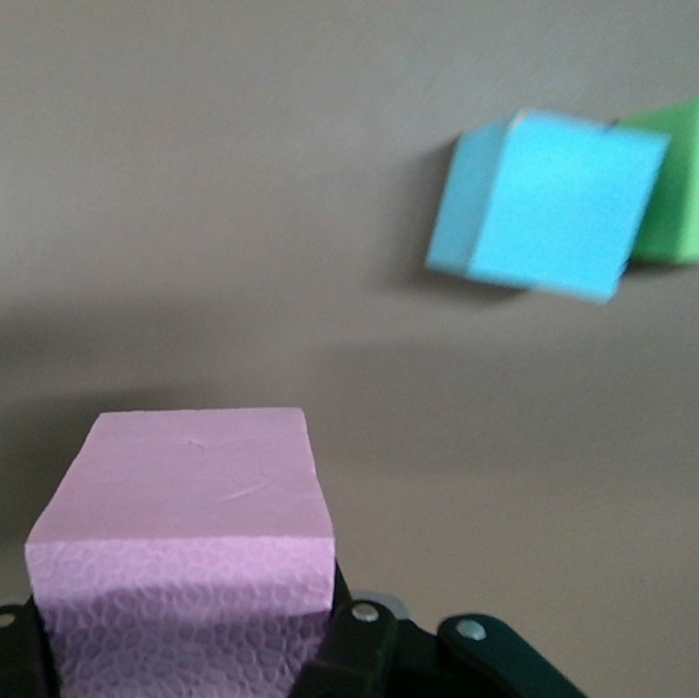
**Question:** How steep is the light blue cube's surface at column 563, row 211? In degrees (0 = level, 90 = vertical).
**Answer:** 1°

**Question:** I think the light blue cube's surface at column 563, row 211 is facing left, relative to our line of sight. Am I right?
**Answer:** no

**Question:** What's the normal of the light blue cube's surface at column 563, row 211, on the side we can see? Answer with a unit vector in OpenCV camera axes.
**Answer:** x=0.14, y=0.19, z=-0.97

